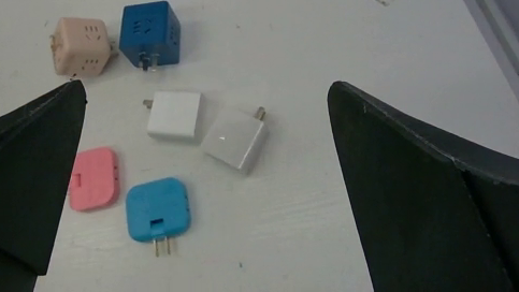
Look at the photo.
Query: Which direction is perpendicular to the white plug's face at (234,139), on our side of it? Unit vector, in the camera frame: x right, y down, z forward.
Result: (-0.10, -0.25, -0.96)
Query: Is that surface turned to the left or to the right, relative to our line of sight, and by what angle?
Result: 9° left
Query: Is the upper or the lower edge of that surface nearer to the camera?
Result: lower
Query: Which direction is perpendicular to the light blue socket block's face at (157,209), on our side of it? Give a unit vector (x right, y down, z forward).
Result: (-0.13, -0.23, -0.96)
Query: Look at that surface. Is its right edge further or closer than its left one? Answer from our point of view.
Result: closer
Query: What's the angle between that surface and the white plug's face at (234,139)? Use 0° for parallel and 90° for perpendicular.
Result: 2°
